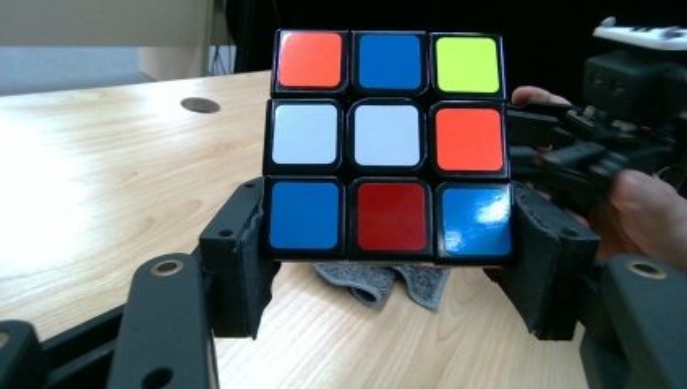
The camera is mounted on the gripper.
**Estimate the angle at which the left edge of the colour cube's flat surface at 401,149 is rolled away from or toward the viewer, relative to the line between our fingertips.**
Away by 4 deg.

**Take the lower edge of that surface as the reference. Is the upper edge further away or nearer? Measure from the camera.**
Further away.

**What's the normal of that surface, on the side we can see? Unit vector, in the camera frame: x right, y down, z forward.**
x=-0.06, y=-0.16, z=-0.99

